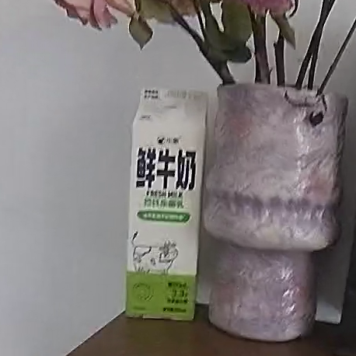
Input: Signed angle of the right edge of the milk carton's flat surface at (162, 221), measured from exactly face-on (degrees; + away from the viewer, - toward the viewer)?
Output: -7
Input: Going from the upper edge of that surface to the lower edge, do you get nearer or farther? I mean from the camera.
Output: farther
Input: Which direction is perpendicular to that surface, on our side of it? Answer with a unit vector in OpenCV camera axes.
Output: [-0.09, 0.07, -0.99]
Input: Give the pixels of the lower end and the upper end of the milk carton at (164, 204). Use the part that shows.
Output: (160, 318) and (170, 89)
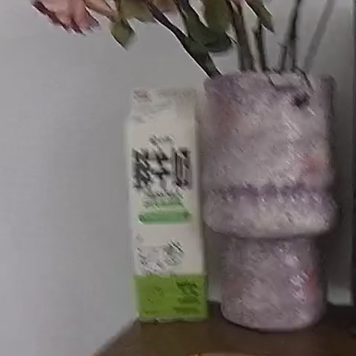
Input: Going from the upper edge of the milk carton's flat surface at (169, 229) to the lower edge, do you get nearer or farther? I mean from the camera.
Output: farther
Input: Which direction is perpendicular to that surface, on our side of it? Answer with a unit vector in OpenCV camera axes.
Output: [-0.13, 0.08, -0.99]
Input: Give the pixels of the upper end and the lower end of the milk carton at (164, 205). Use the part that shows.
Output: (158, 88) and (175, 321)
